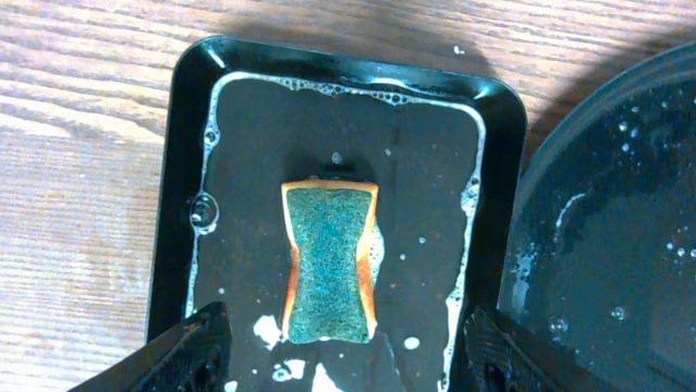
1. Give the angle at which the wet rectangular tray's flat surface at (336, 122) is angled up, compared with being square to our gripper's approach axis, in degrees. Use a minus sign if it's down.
22
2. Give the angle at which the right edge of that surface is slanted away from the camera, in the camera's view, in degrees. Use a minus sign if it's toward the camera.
1
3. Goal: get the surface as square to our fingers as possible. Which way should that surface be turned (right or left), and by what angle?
turn it left by 4 deg
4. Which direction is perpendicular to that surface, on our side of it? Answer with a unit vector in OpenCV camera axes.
[0.06, 0.07, -1.00]
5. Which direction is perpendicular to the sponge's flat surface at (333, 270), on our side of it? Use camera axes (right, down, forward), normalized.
[0.06, 0.04, -1.00]
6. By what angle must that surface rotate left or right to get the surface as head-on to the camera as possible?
turn it left by 1 deg
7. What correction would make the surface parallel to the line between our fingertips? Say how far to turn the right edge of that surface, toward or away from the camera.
turn it toward the camera by 4 deg
